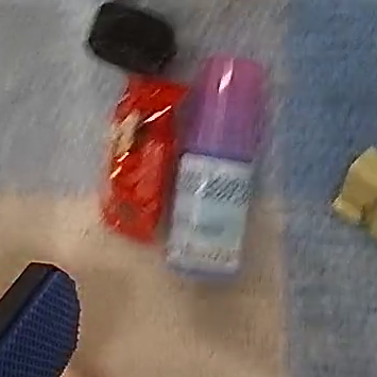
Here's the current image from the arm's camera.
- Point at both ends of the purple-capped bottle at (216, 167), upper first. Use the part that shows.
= (233, 55) and (202, 278)
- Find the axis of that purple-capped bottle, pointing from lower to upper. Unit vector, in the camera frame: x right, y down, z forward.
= x=0.15, y=-0.99, z=0.04
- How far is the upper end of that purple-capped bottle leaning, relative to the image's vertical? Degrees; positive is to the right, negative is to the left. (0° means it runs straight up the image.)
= 8
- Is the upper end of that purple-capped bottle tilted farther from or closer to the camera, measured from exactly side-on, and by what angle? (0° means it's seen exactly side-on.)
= Farther by 5°.
